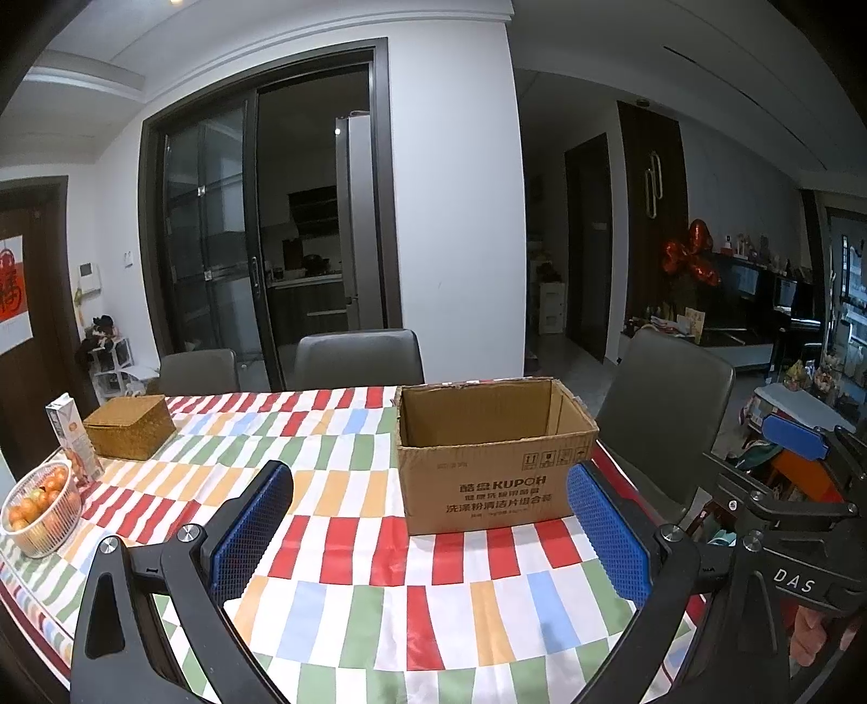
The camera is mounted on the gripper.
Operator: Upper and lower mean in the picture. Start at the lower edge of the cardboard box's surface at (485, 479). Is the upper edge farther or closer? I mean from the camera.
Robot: Closer
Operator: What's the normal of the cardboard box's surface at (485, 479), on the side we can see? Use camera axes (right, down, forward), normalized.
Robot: [0.05, 0.37, -0.93]
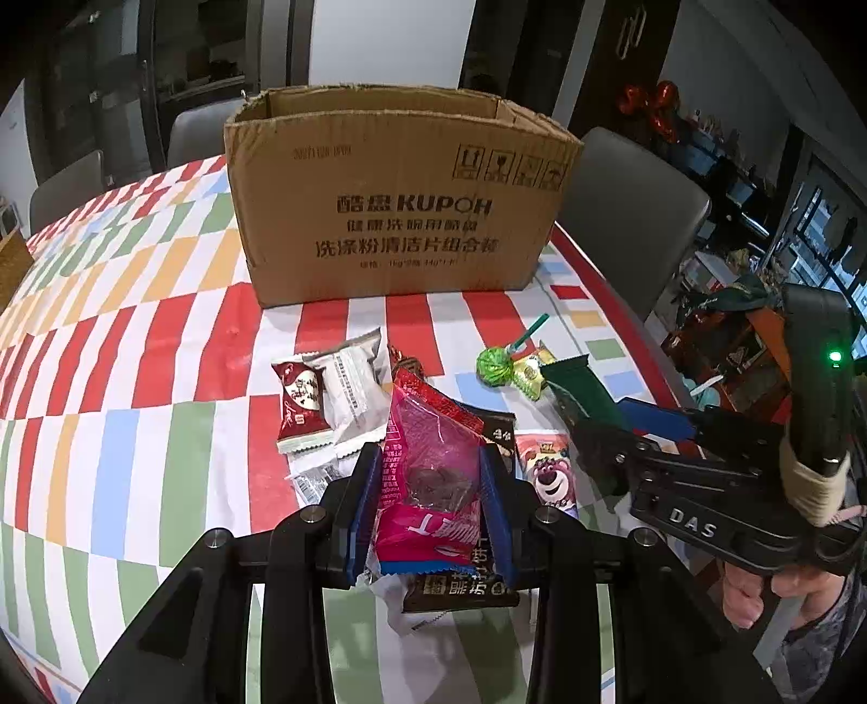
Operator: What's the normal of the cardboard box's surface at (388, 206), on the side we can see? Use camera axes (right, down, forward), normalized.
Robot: [0.22, 0.81, -0.54]
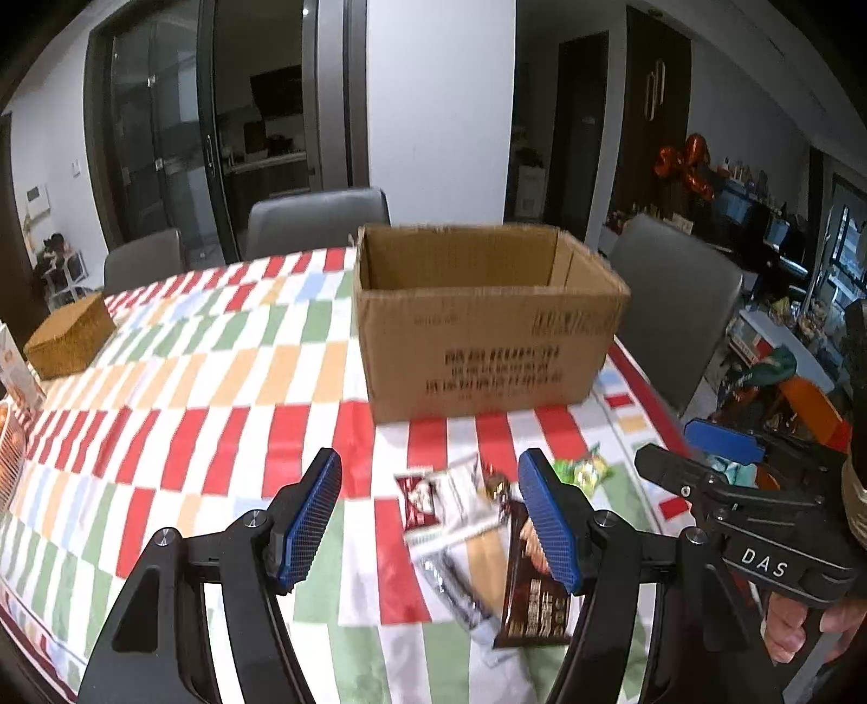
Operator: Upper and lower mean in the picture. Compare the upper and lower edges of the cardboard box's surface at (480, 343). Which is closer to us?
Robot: Upper
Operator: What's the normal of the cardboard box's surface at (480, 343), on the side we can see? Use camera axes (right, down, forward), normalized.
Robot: [0.12, 0.66, -0.74]
